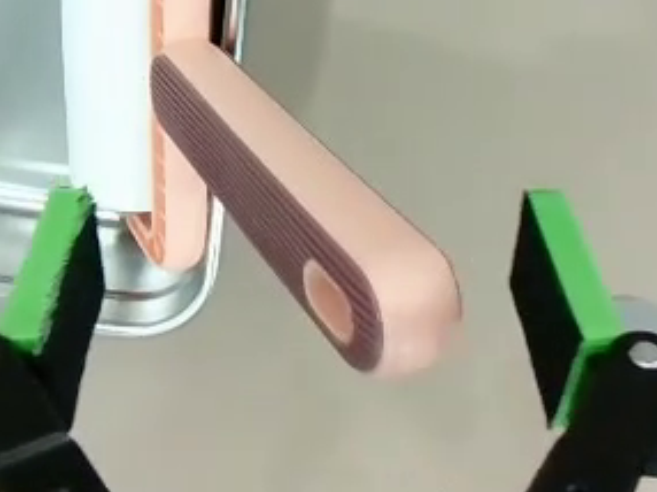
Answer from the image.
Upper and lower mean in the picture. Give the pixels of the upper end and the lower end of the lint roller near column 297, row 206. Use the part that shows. column 158, row 53 and column 440, row 355
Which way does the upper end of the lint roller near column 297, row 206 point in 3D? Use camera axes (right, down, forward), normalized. x=-0.49, y=-0.53, z=0.69
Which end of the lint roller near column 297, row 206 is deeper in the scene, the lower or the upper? the upper end
